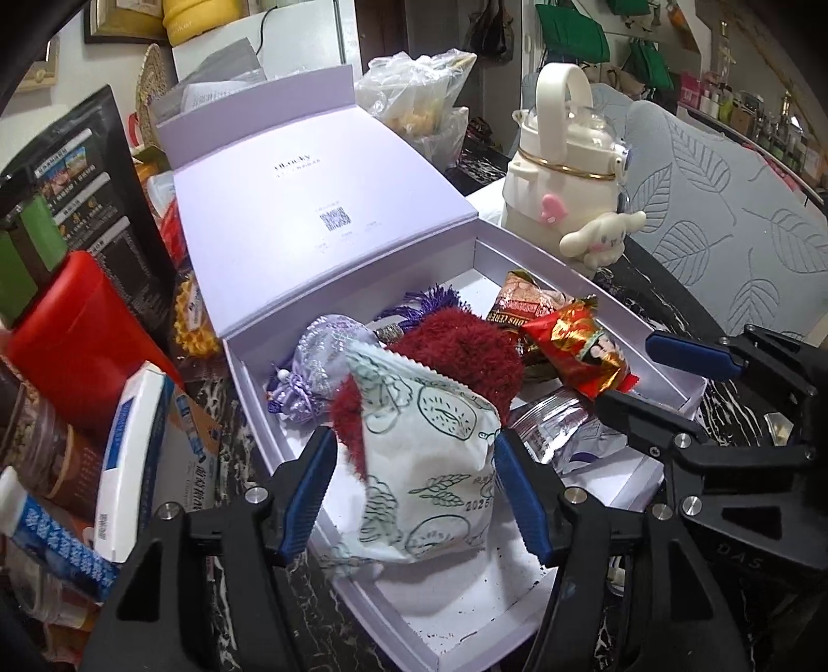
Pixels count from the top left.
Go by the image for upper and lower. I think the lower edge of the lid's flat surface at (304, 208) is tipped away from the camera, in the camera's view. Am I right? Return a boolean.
False

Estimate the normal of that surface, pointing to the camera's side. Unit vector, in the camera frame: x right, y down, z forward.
[0.18, -0.37, -0.91]

